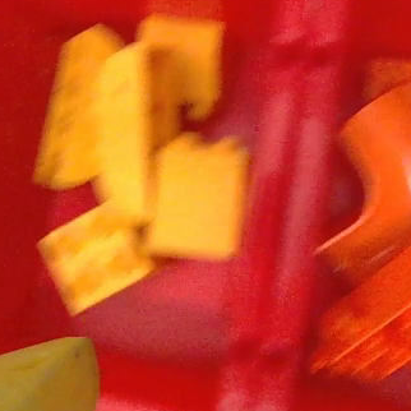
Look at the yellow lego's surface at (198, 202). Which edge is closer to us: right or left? right
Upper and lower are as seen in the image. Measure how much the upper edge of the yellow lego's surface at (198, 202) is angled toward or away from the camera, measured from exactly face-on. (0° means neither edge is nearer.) away by 6 degrees
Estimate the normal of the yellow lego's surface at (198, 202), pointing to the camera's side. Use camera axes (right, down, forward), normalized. x=-0.20, y=-0.10, z=-0.97
